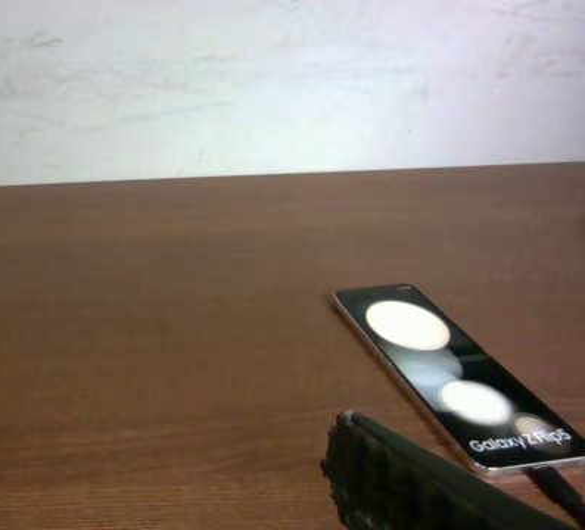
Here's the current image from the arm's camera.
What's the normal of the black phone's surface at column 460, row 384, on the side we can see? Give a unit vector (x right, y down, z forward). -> [0.15, -0.84, -0.52]
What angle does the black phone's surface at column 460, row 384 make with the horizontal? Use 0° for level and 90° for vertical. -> 1°
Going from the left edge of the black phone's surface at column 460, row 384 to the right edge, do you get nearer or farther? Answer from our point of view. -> farther
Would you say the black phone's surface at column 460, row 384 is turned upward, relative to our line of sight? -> yes
